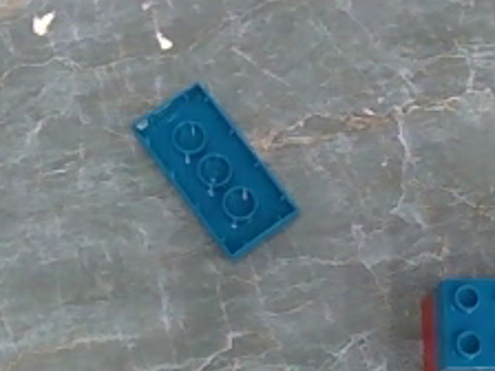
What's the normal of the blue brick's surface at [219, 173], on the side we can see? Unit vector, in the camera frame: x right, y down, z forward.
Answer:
(0.04, -0.23, -0.97)
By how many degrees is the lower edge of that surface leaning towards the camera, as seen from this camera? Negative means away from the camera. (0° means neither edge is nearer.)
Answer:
14
